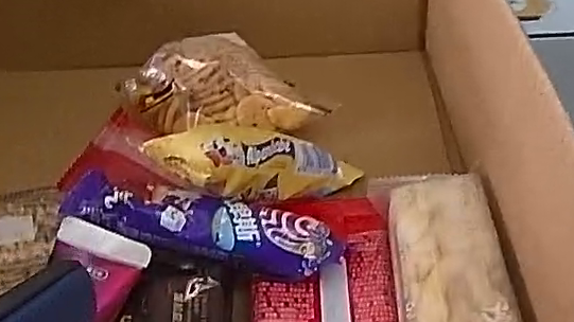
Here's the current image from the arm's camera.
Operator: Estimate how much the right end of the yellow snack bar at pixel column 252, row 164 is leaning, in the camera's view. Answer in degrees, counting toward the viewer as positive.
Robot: -43
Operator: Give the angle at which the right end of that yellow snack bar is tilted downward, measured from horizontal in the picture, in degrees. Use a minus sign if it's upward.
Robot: 8
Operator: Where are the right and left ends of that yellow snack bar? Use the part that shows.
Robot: column 361, row 178 and column 143, row 149
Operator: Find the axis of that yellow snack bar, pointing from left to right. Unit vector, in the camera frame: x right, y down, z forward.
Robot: (0.71, 0.10, 0.70)
